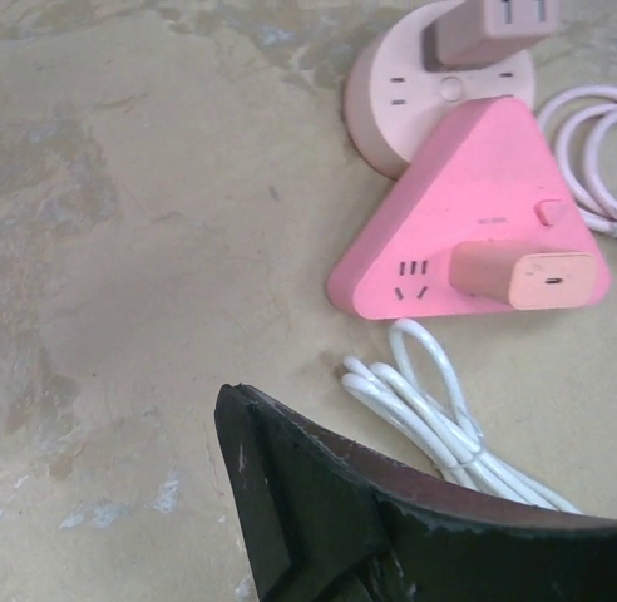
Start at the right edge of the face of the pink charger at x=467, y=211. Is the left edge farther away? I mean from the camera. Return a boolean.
False

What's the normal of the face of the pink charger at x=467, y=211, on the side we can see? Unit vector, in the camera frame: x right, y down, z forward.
(0.41, 0.24, -0.88)

